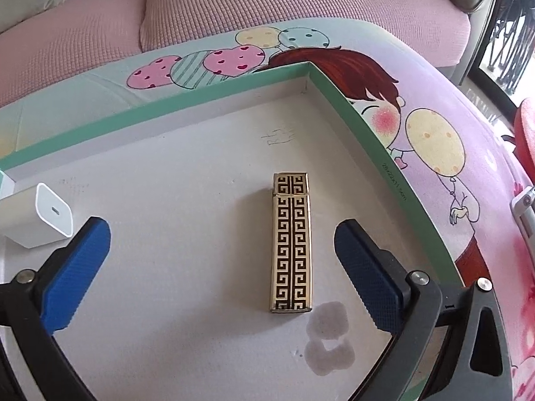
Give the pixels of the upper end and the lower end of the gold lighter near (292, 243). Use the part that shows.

(289, 172) and (290, 313)

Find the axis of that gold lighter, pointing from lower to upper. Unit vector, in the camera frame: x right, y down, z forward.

(0.00, -0.90, 0.44)

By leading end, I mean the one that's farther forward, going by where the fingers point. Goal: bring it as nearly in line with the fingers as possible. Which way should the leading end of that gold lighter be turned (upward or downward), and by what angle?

turn it down by 37°

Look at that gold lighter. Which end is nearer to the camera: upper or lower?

lower

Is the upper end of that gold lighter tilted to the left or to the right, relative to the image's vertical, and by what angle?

0°

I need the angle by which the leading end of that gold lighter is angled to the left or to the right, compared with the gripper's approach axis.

right by 7°

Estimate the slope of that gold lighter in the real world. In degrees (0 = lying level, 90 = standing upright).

0°

